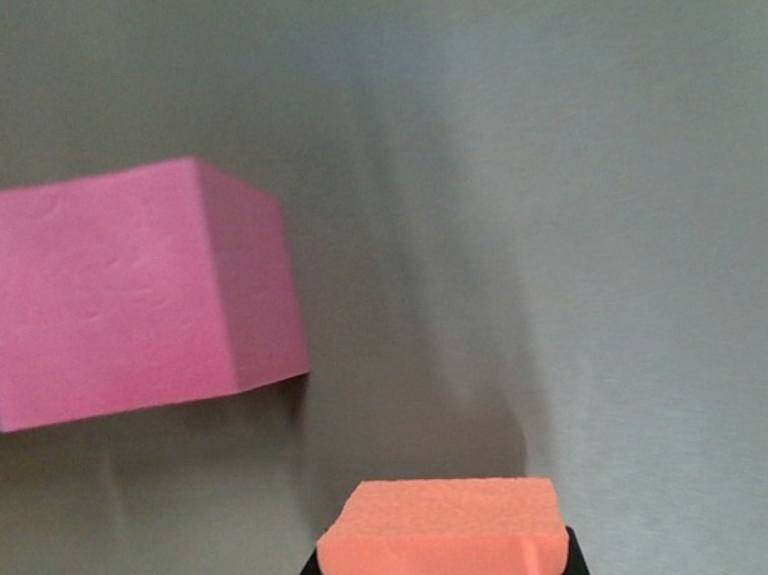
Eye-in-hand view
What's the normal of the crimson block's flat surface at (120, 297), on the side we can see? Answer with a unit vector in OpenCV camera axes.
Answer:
[-0.17, -0.05, -0.98]
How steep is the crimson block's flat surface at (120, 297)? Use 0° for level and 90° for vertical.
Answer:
1°
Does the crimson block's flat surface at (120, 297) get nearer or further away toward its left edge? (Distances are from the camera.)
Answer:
further away
